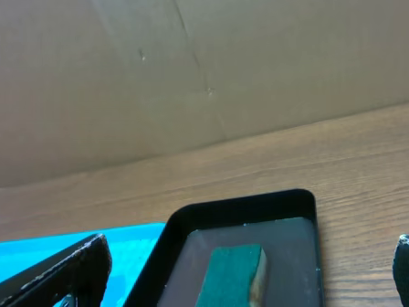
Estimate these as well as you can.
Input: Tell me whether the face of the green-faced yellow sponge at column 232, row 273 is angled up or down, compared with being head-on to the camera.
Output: Up.
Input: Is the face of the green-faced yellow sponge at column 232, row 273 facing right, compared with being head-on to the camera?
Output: No.
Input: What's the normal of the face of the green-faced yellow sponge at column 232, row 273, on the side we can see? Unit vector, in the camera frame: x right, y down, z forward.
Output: (-0.30, -0.89, -0.34)
